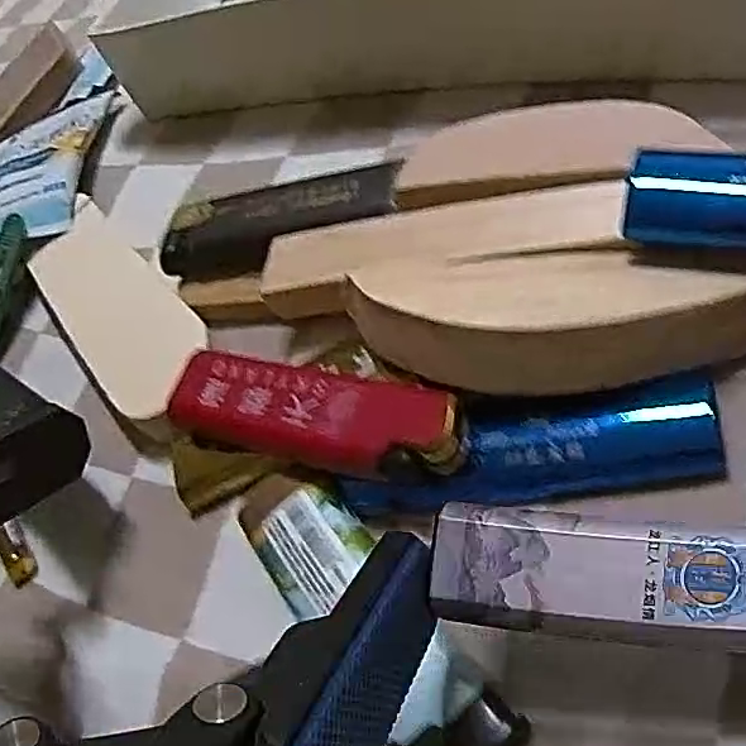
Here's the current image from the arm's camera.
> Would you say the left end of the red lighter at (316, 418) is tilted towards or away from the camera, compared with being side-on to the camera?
away
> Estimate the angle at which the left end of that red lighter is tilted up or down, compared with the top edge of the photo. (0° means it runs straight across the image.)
up by 11 deg
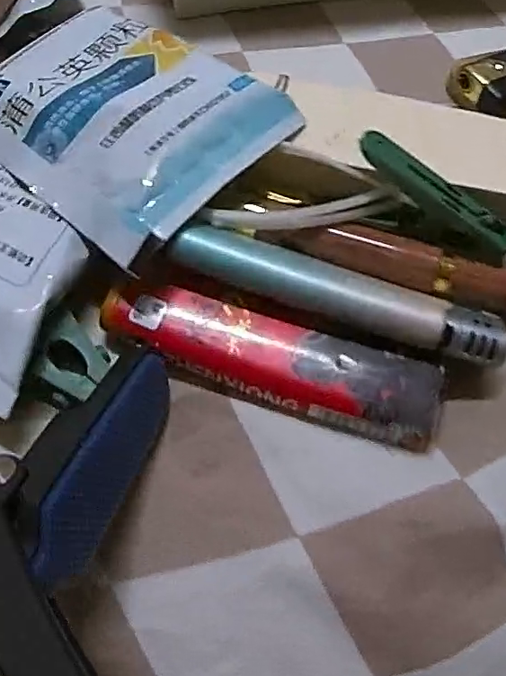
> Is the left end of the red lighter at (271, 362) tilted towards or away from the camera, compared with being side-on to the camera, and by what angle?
away by 2 deg
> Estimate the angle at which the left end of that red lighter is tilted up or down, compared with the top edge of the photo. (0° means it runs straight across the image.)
up by 20 deg
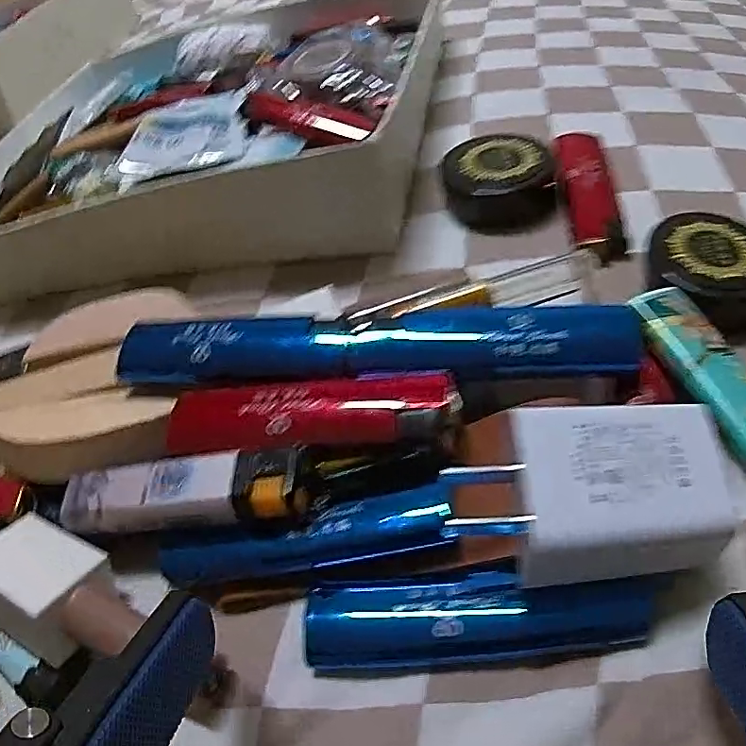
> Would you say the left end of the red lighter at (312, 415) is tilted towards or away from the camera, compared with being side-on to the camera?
away
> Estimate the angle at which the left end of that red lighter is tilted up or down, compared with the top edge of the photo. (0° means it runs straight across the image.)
down by 4 deg
